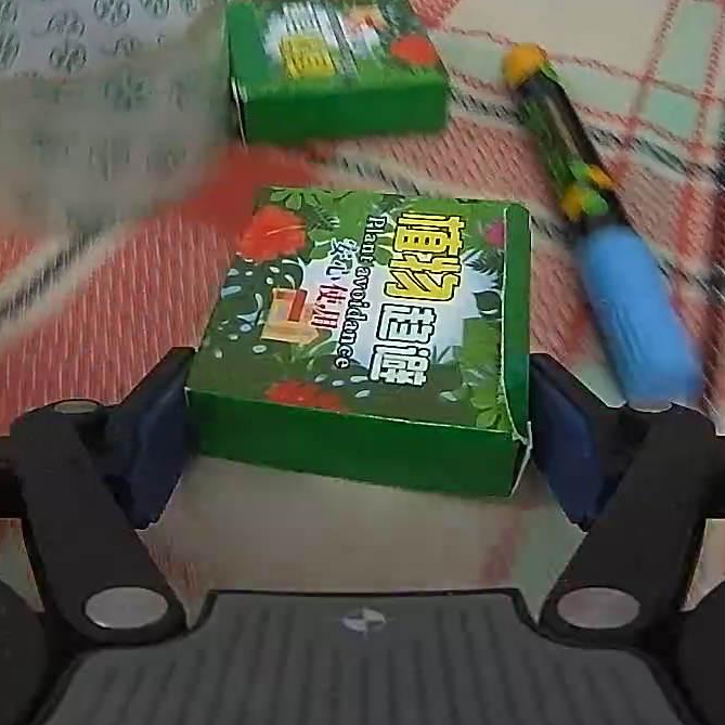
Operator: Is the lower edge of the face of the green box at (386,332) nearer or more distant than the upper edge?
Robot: Nearer
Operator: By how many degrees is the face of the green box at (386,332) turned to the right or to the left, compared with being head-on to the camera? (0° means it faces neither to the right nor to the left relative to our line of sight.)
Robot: To the left by 2 deg
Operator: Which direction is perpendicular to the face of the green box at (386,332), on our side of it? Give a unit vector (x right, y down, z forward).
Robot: (-0.05, -0.60, -0.80)
